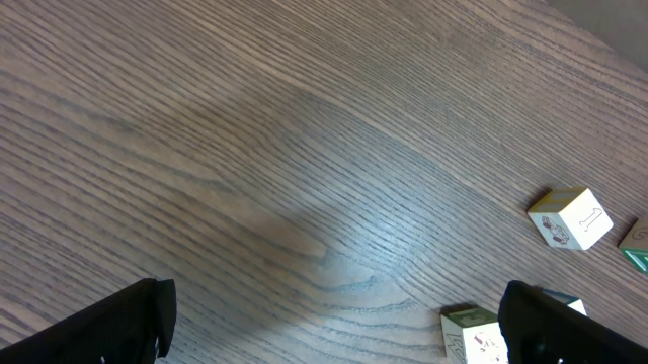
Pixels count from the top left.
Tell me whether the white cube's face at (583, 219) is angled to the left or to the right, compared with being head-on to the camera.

right

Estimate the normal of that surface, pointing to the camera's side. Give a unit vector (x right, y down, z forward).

[0.08, -0.10, -0.99]

